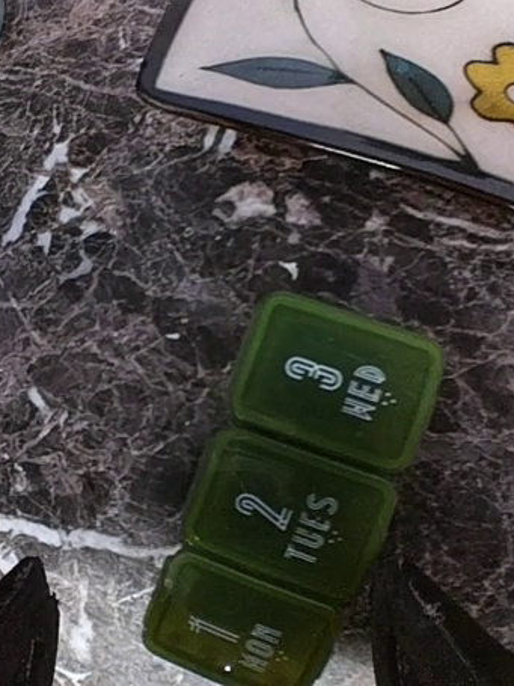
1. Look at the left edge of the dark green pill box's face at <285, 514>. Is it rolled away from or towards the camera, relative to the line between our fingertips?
away
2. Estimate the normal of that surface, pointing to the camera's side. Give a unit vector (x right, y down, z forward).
[-0.18, -0.11, -0.98]
